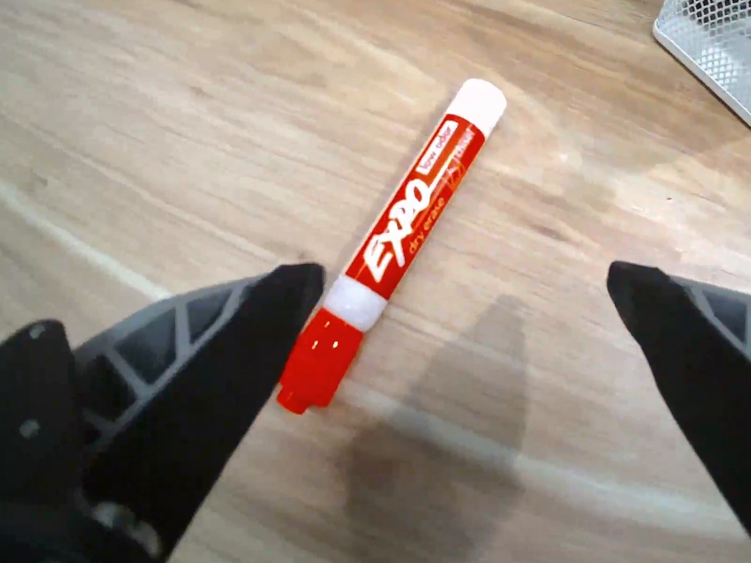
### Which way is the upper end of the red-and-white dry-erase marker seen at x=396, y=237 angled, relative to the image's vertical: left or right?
right

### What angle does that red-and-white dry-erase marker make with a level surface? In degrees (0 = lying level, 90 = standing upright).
5 degrees

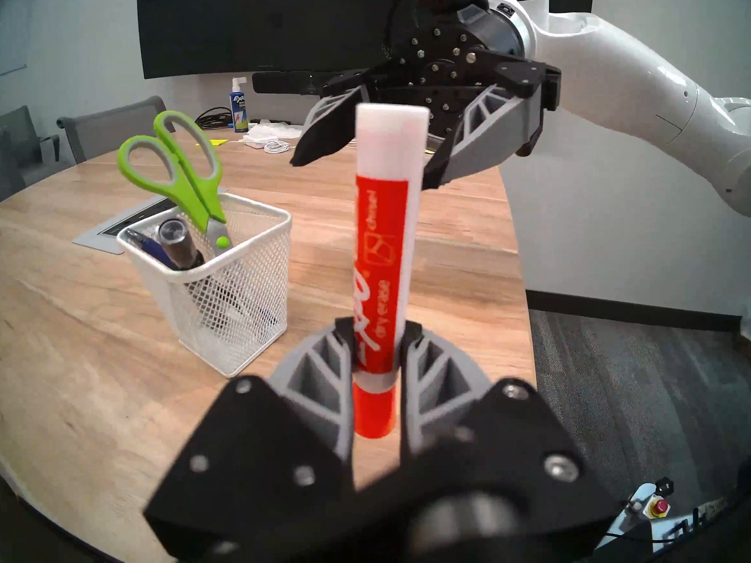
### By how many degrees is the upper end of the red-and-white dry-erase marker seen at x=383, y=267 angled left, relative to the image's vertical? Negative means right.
-4

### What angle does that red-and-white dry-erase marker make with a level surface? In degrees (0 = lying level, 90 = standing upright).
83 degrees

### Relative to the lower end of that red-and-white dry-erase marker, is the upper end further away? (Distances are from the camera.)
no

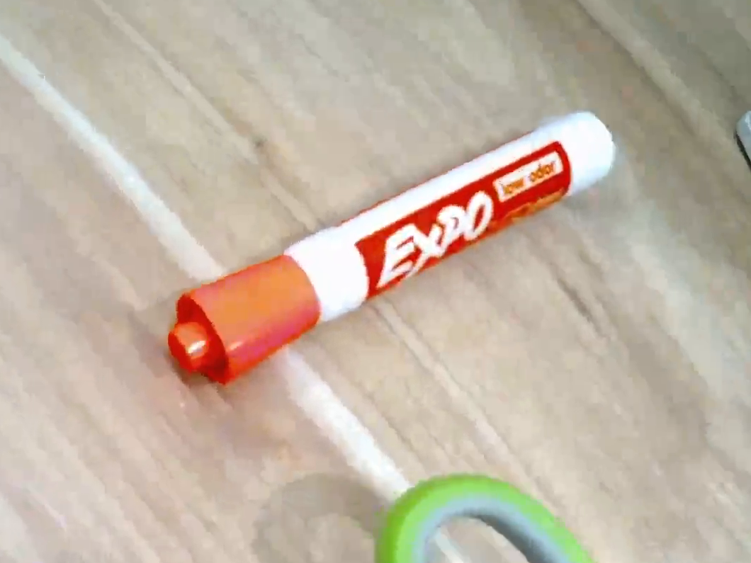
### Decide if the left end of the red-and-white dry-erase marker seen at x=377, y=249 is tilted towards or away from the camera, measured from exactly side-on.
towards the camera

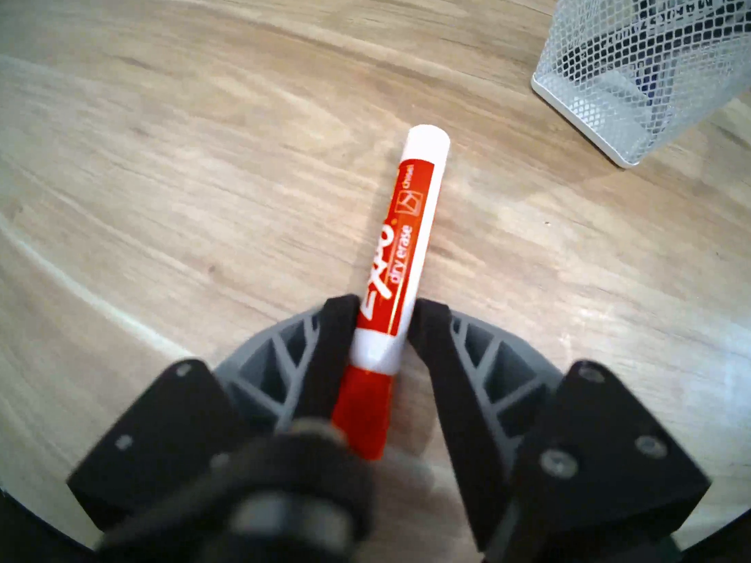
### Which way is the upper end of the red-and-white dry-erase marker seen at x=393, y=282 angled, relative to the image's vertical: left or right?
right

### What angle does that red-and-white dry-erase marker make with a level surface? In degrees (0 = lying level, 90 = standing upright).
7 degrees

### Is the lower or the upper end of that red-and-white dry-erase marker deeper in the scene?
the upper end

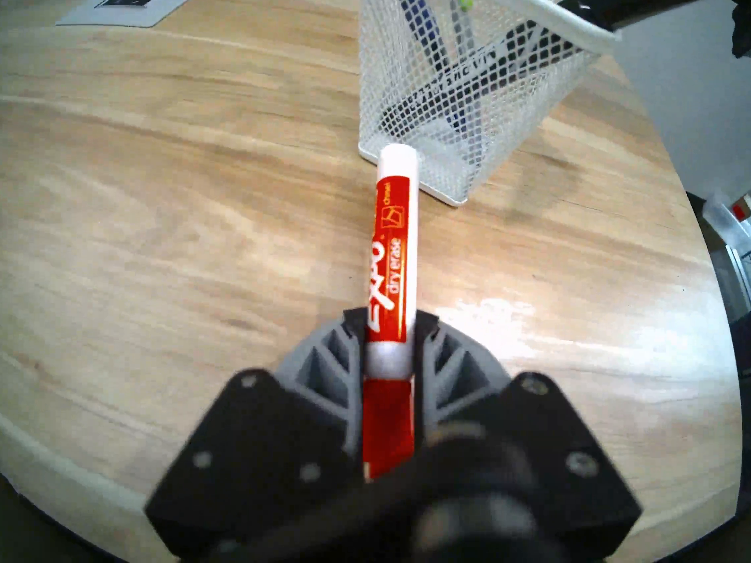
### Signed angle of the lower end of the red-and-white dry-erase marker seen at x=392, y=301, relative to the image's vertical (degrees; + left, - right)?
2

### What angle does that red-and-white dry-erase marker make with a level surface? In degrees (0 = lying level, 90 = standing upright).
12 degrees

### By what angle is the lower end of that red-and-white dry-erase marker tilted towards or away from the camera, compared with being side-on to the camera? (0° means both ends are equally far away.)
12 degrees towards the camera

